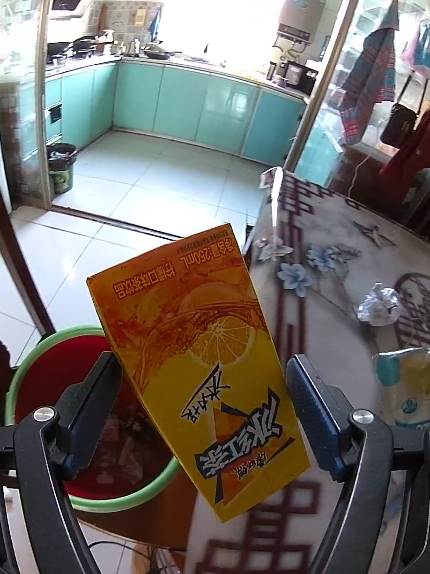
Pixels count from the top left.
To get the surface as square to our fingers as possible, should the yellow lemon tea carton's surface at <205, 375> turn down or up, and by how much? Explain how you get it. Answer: Normal (right, down, forward): [0.38, 0.00, -0.92]
Fingers: [-0.06, -0.28, 0.96]
Result: Turn it down by 17 deg
